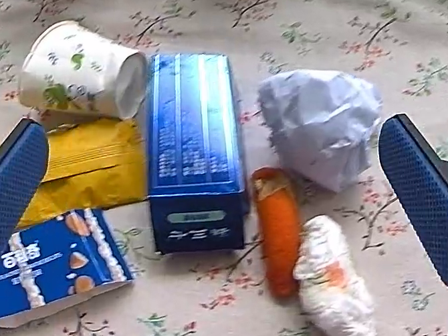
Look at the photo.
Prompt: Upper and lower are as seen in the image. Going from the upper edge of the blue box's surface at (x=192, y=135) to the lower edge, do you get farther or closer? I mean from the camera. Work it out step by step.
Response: Normal (right, down, forward): x=-0.03, y=-0.42, z=-0.91
Result: Closer.

